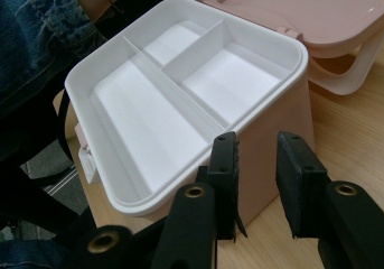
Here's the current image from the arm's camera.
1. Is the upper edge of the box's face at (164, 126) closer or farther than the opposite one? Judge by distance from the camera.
Farther
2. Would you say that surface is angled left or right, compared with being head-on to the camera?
Left
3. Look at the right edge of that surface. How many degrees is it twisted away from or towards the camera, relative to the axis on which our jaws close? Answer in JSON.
{"direction": "towards", "degrees": 20}
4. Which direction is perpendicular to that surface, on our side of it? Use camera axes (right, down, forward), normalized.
(-0.47, -0.53, -0.71)
